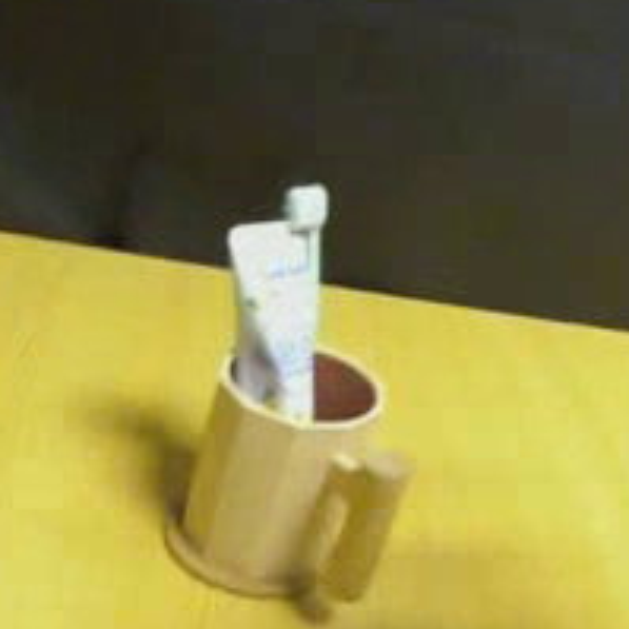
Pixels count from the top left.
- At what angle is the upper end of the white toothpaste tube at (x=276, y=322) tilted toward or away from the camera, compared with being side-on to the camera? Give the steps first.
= Ends: upper (x=272, y=223); lower (x=279, y=422)
Axis, lower to upper (right, down, forward): x=-0.02, y=-0.96, z=-0.28
Result: toward by 17 degrees
